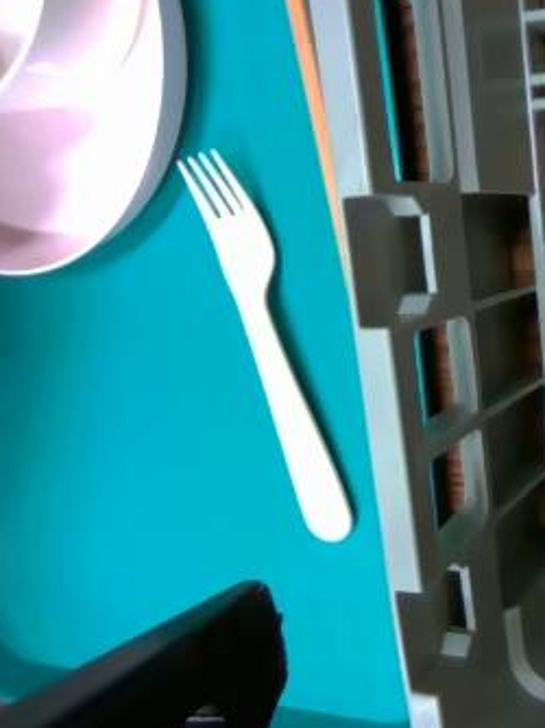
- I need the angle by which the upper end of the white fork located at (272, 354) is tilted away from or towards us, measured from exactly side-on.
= 2° towards
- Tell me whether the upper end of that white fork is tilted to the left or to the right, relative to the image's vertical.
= left
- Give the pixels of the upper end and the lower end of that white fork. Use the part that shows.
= (208, 152) and (333, 542)
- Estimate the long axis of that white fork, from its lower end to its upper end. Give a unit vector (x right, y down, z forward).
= [-0.28, -0.96, -0.04]
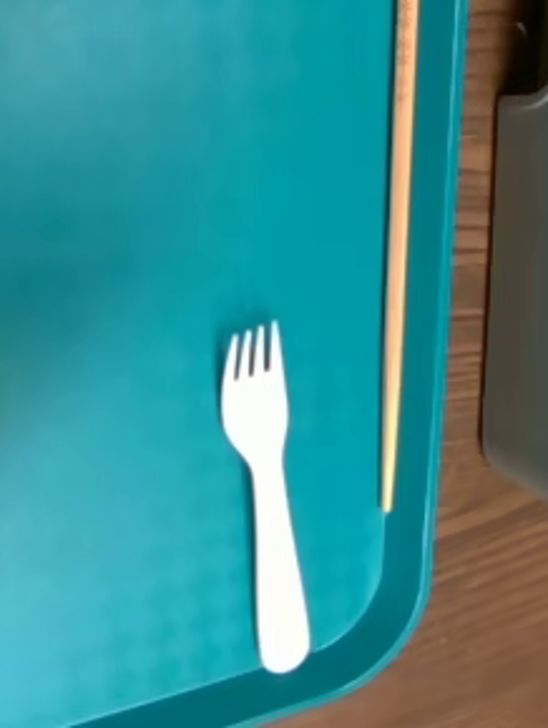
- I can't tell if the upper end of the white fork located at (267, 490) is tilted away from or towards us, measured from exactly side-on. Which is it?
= towards
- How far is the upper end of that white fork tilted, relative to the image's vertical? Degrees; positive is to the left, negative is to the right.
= 8
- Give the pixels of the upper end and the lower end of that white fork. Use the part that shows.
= (245, 325) and (292, 671)
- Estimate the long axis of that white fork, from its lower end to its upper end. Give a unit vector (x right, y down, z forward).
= [-0.11, -0.90, -0.42]
